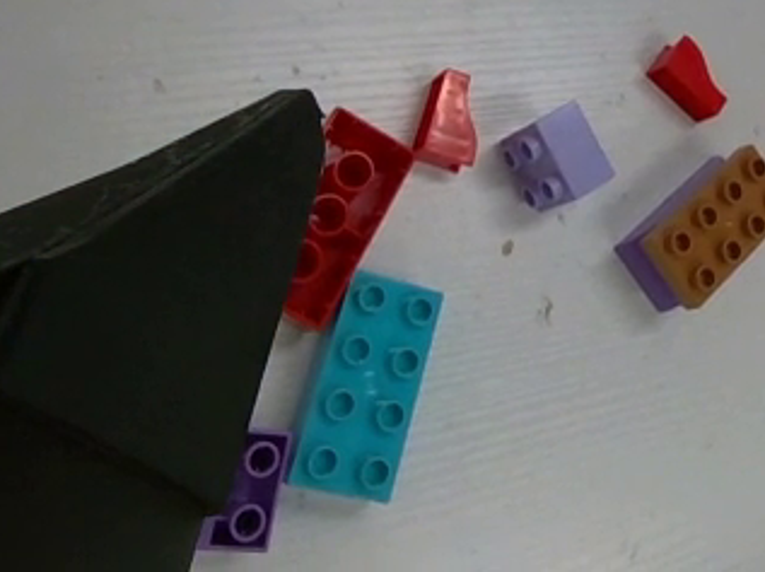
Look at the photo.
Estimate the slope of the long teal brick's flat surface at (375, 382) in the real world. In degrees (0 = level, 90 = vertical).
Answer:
1 deg
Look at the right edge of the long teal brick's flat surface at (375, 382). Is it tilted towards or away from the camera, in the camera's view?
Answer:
away
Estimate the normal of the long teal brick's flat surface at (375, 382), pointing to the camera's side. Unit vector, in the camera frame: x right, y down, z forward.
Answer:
(0.25, -0.07, -0.97)
